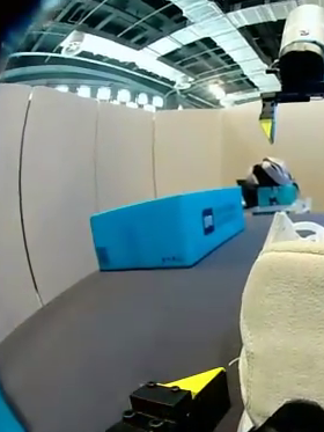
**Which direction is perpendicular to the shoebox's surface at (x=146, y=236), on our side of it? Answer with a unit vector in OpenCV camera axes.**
x=-0.57, y=0.18, z=-0.80

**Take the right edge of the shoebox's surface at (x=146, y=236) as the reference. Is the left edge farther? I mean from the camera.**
Yep

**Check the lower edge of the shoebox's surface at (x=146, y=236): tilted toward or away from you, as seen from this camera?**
Away

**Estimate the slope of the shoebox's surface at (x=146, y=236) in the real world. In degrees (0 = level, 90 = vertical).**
89°

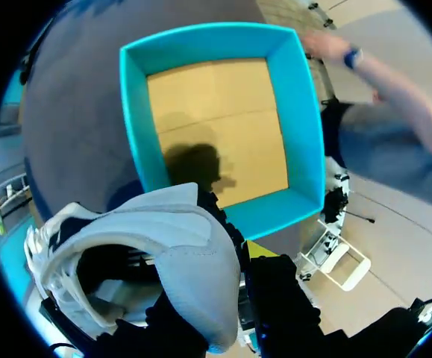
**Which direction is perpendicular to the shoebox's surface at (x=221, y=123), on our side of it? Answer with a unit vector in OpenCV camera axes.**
x=0.12, y=0.26, z=-0.96

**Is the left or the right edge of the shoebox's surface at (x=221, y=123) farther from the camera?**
Right

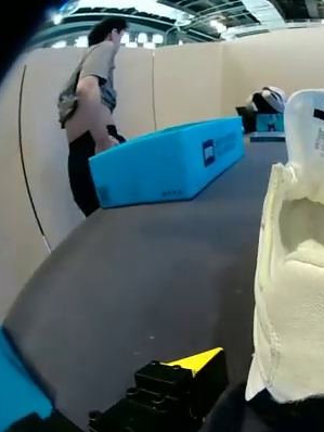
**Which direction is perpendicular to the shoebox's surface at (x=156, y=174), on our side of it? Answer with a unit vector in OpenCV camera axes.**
x=-0.51, y=0.49, z=-0.71

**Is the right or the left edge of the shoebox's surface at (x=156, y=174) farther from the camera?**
Left

